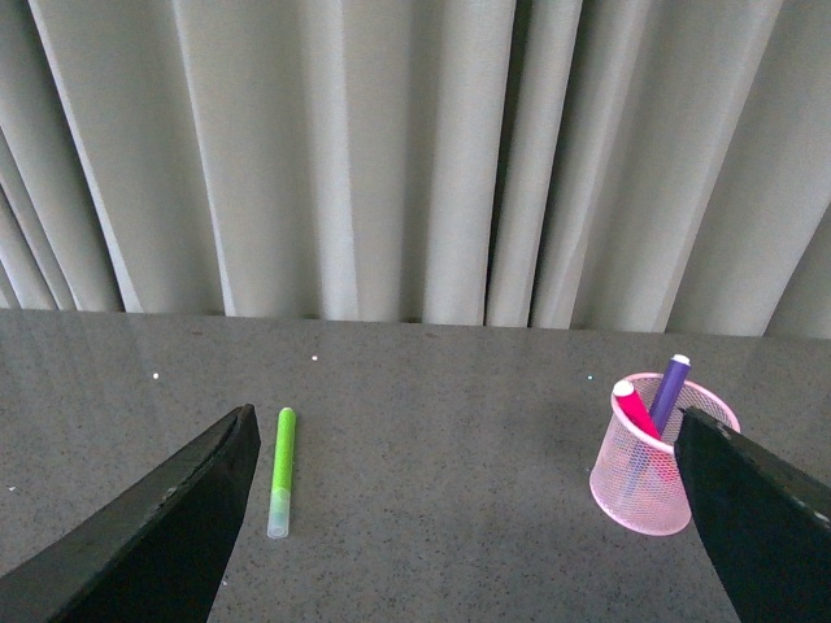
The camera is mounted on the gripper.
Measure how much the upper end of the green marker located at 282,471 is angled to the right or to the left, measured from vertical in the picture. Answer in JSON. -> {"direction": "right", "degrees": 4}
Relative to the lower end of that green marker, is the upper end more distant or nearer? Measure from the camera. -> more distant
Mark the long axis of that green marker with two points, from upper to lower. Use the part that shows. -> 287,408 and 277,538
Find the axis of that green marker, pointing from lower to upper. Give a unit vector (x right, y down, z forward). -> x=-0.15, y=-0.54, z=0.83
